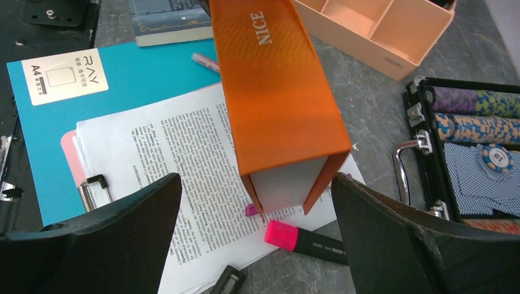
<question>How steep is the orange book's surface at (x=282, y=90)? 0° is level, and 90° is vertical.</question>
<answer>15°</answer>
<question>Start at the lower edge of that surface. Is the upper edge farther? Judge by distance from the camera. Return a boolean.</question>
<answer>true</answer>
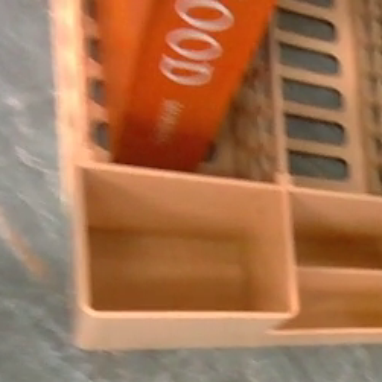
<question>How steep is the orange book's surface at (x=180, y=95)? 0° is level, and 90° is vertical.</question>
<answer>89°</answer>
